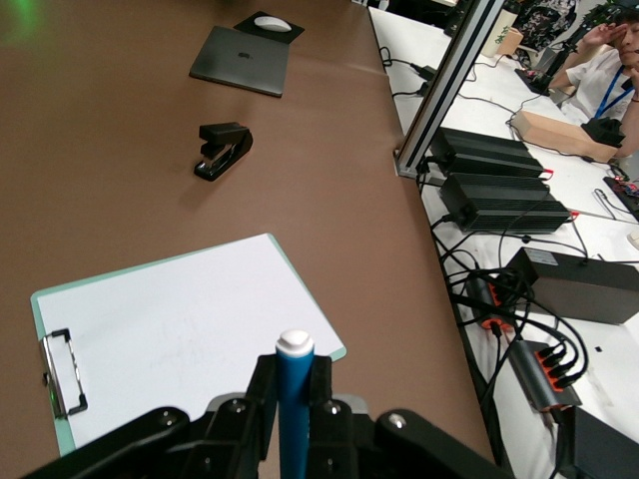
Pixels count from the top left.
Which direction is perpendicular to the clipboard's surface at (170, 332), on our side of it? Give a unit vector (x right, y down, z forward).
x=0.26, y=-0.67, z=-0.69

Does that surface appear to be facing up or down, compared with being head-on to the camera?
up

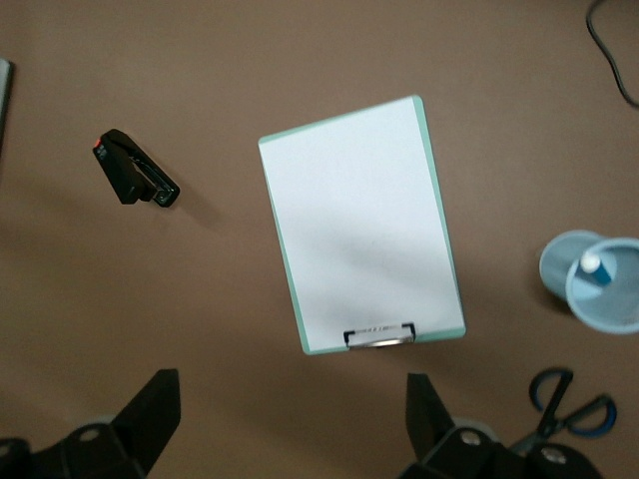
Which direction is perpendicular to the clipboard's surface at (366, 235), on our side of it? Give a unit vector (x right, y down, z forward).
x=-0.25, y=0.10, z=-0.96

